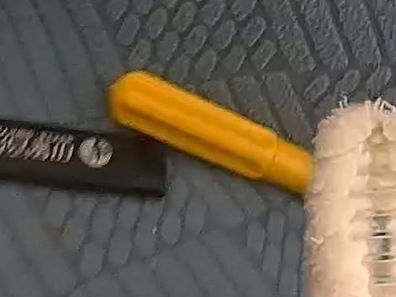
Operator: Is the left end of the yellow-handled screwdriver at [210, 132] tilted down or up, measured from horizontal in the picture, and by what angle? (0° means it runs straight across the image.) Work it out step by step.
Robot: Ends: left [109, 88]; right [312, 177]
Result: 24 deg up
